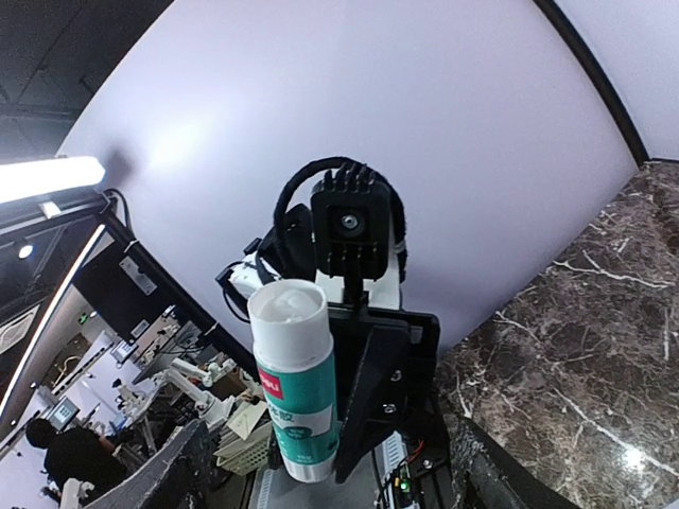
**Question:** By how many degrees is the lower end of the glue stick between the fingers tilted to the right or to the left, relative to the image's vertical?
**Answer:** 10° to the right

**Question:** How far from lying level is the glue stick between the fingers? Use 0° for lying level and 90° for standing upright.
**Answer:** 53°

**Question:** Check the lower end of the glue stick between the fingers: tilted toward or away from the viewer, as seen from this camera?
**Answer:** away from the viewer

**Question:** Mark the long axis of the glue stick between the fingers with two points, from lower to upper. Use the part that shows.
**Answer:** (319, 481) and (283, 280)

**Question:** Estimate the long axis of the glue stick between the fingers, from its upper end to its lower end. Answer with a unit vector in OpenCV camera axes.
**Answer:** [0.09, 0.94, 0.33]

